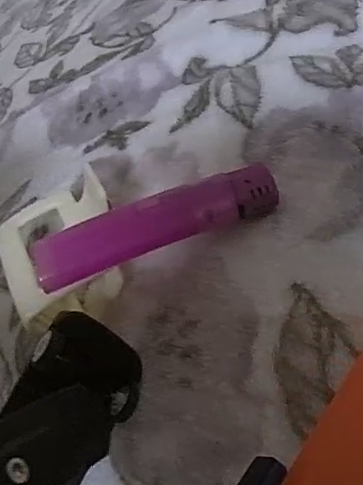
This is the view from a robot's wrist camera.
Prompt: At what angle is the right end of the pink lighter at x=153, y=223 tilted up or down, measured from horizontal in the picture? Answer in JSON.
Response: {"direction": "up", "degrees": 21}

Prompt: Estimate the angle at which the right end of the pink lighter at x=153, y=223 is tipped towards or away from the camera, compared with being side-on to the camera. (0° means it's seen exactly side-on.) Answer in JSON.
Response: {"direction": "away", "degrees": 3}

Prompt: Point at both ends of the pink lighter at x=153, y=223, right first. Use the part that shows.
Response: x=275, y=181 and x=34, y=272

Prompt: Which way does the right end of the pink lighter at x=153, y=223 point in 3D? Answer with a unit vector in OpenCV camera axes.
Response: (0.94, -0.32, 0.09)

